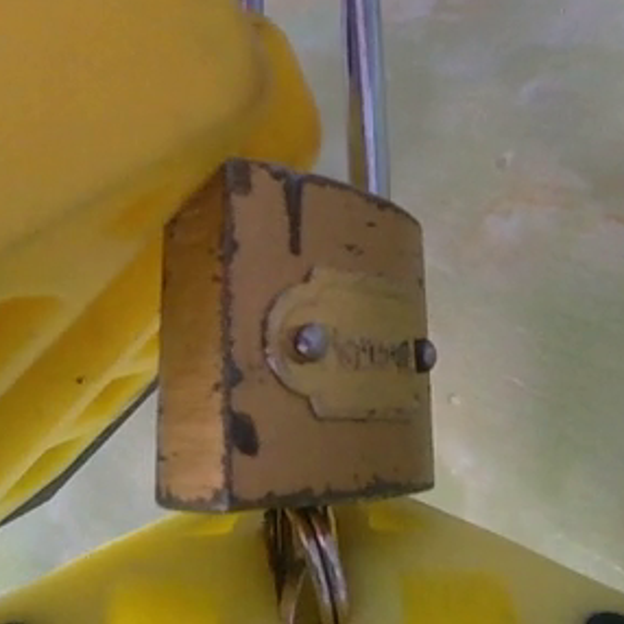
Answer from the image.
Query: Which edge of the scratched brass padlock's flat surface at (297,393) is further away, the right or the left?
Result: right
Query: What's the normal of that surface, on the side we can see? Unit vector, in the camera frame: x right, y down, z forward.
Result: (0.72, -0.04, -0.69)
